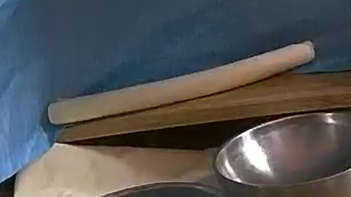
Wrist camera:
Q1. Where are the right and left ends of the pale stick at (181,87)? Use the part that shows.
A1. (316,57) and (49,122)

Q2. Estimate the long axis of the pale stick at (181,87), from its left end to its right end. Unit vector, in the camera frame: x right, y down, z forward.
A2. [0.96, -0.23, -0.14]

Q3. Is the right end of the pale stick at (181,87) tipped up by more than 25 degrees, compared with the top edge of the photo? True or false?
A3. False

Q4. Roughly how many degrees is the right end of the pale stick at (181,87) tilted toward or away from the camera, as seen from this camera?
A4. 8 degrees toward

